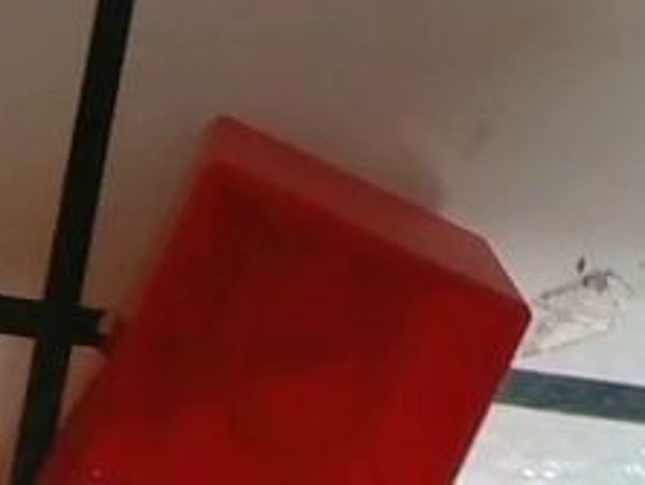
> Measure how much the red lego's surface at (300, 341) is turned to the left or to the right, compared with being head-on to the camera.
to the left by 1 degree
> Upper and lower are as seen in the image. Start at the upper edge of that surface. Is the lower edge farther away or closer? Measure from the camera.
farther away
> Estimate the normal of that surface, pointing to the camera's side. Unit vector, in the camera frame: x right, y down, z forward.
x=0.01, y=0.31, z=-0.95
